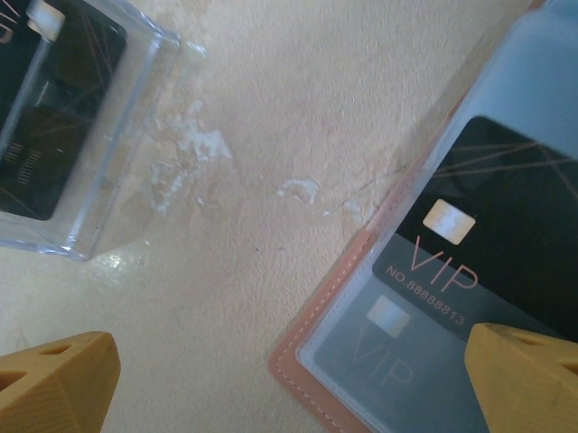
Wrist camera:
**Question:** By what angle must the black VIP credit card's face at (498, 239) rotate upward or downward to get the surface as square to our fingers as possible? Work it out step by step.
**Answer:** Normal (right, down, forward): x=-0.36, y=-0.13, z=-0.93
Fingers: x=0.00, y=-0.44, z=0.90
Result: turn it 34 degrees downward

